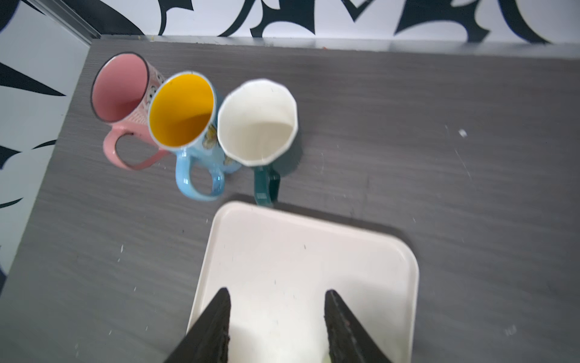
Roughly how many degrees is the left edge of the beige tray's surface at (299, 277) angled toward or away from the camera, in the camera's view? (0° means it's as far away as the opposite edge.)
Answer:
away by 7 deg
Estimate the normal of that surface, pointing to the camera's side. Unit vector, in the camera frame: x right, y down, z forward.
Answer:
(-0.16, -0.19, -0.97)
